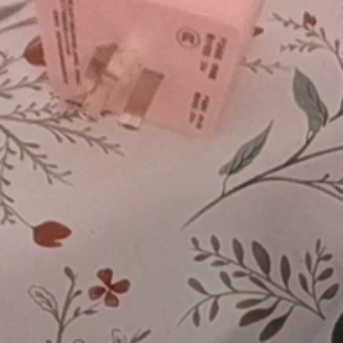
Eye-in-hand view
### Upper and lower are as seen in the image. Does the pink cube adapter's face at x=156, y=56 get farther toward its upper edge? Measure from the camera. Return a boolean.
false

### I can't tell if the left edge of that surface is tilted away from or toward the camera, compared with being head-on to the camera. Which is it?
away from the camera

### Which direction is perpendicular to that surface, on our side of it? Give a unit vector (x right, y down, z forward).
(-0.29, 0.85, -0.44)

